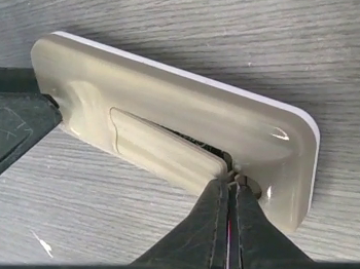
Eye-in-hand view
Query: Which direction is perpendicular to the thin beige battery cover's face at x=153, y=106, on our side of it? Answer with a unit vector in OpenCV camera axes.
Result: x=-0.64, y=0.32, z=-0.70
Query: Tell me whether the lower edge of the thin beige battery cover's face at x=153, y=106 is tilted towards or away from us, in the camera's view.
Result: away
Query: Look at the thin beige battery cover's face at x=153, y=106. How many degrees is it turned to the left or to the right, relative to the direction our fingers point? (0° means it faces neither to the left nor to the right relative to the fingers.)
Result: left by 36 deg
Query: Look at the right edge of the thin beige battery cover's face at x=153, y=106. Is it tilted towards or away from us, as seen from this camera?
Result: towards
